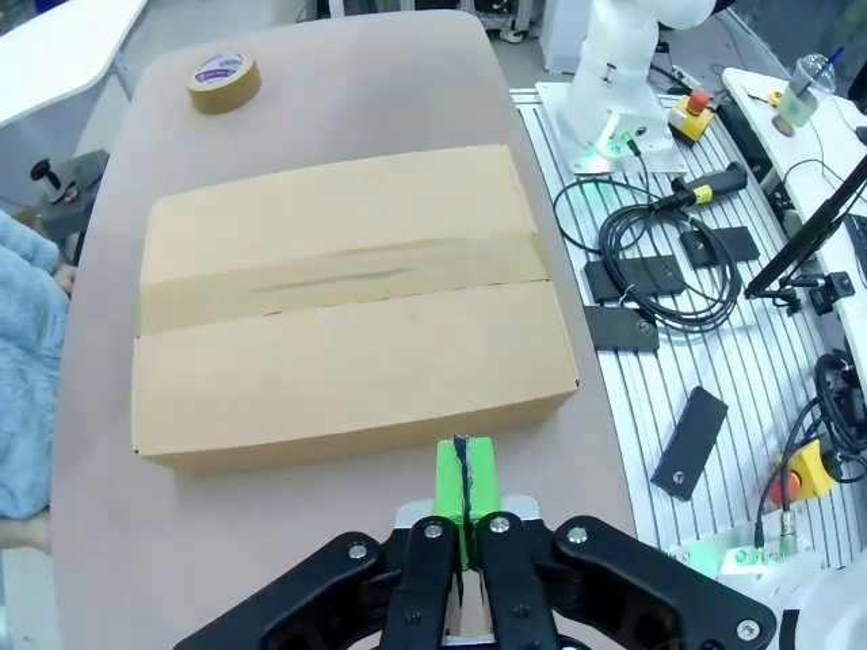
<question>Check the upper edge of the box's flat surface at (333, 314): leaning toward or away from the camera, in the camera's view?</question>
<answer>Away from the camera</answer>
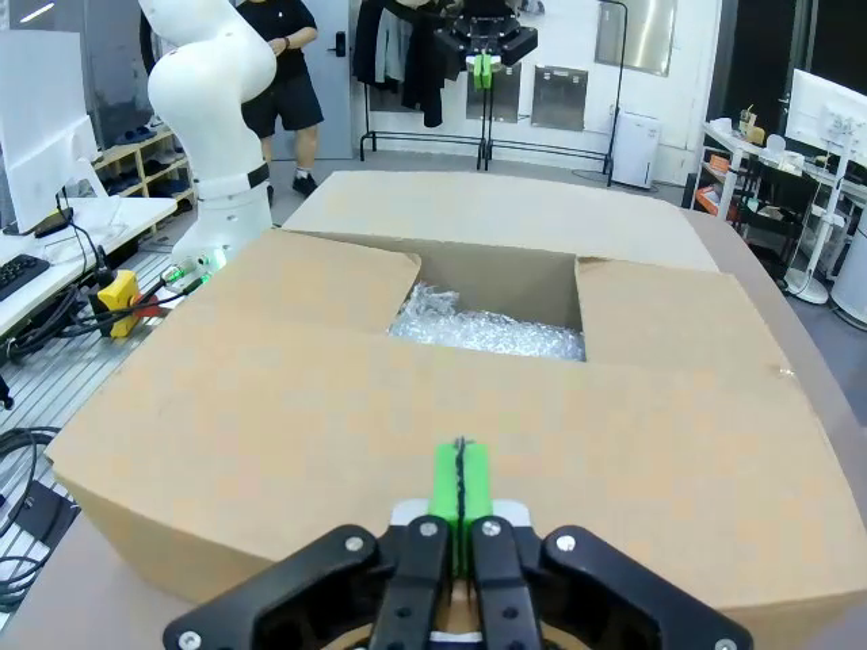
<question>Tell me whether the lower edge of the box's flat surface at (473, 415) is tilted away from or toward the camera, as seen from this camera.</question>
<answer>Toward the camera</answer>
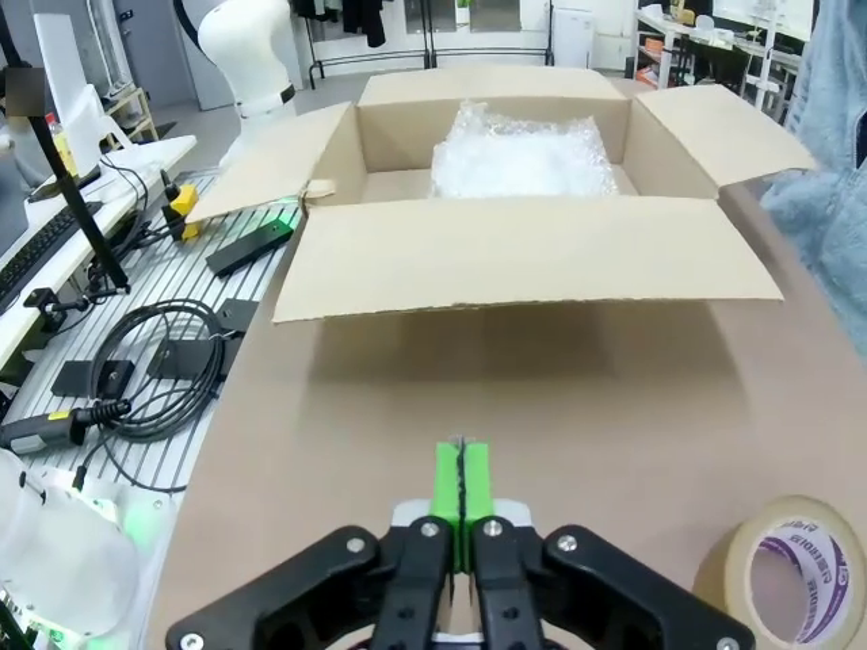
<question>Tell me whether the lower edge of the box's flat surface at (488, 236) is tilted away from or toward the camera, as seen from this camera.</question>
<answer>Toward the camera</answer>
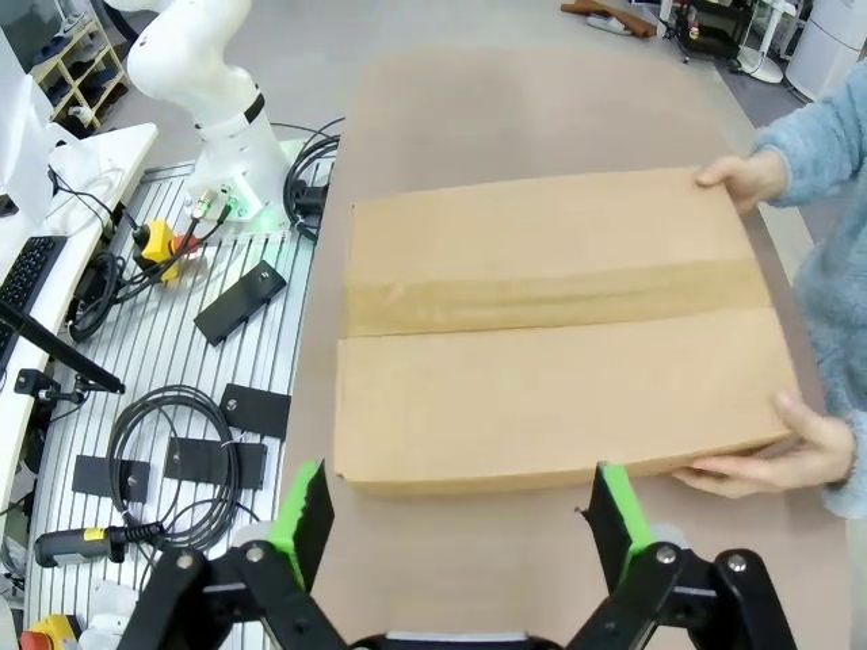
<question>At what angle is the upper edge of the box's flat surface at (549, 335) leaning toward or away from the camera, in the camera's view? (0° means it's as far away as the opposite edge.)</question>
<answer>27° away from the camera</answer>
